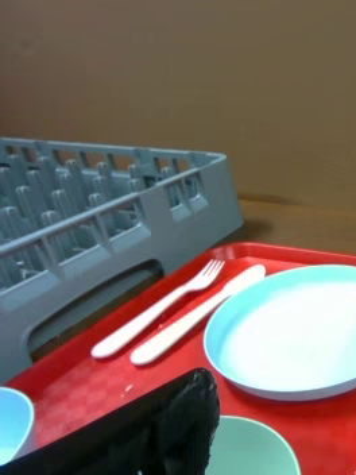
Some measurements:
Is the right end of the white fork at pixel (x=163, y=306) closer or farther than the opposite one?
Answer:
Farther
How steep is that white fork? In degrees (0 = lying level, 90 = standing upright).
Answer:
4 degrees
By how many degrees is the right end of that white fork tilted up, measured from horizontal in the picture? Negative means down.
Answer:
36
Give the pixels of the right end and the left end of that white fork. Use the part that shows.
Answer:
(x=223, y=262) and (x=93, y=356)
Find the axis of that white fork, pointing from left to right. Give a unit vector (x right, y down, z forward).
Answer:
[0.66, -0.42, 0.62]
